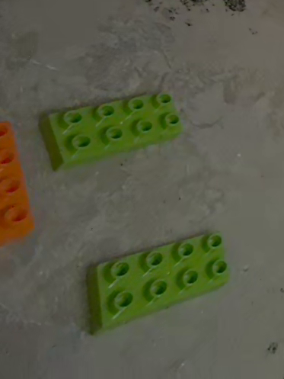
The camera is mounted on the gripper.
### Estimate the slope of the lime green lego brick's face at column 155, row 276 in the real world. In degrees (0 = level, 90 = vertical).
2 degrees.

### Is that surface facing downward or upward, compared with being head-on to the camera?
Up.

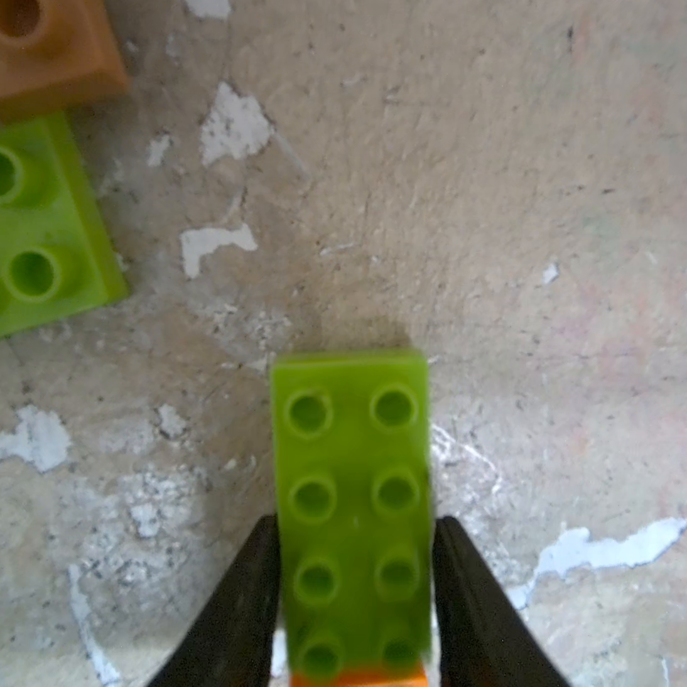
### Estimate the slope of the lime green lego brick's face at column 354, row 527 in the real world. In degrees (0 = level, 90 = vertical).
5 degrees.

